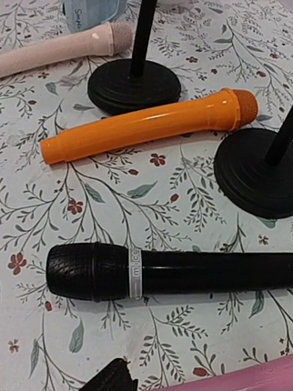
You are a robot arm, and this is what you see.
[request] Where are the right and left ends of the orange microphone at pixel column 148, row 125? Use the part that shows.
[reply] column 257, row 104 and column 42, row 154
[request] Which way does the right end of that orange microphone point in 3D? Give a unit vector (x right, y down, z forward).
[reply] x=0.95, y=-0.27, z=0.12
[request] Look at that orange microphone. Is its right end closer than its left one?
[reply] no
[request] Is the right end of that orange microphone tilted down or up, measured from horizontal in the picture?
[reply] up
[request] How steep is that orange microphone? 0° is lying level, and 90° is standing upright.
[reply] 4°
